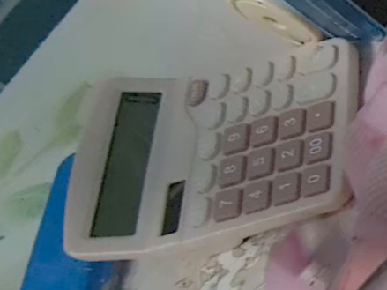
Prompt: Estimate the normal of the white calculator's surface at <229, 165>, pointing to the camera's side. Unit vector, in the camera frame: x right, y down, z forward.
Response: x=-0.67, y=-0.45, z=-0.58

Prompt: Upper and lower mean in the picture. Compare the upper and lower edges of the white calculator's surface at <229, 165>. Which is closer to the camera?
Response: lower

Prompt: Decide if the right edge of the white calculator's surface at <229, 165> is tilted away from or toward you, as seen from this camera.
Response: toward

